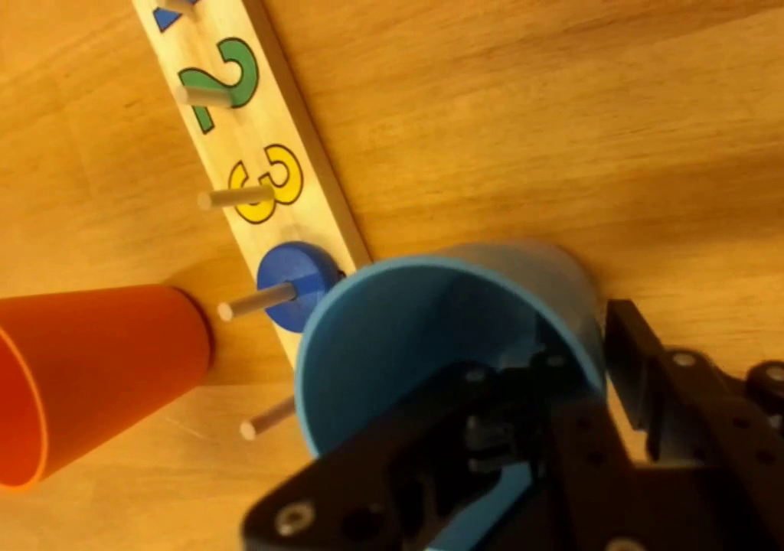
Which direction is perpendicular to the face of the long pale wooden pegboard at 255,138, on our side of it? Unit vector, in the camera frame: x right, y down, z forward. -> x=-0.53, y=0.19, z=-0.82
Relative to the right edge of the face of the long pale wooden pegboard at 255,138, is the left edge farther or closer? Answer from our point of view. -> farther
